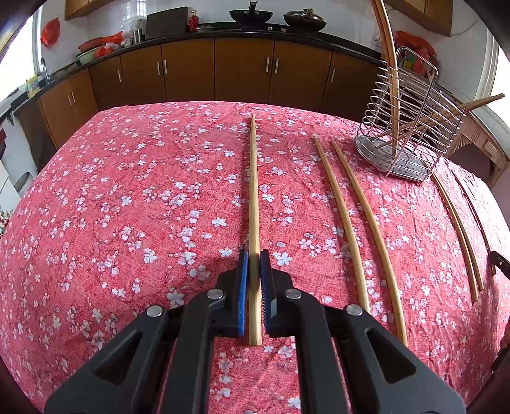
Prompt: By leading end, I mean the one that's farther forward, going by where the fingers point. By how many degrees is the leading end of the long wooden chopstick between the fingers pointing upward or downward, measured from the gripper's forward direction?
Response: Upward by 36°

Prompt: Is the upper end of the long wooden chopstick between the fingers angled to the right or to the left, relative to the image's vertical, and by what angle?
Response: 0°

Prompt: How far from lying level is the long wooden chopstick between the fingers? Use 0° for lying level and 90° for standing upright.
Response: 0°

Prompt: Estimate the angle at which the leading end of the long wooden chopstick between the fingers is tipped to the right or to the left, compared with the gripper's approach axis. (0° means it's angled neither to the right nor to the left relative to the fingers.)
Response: 0°

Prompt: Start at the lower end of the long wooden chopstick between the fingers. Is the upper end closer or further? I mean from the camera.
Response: Further

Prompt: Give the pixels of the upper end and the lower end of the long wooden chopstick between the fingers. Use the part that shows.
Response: (253, 114) and (255, 346)

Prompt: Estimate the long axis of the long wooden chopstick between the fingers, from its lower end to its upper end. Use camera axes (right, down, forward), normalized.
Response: x=-0.01, y=-0.78, z=0.63

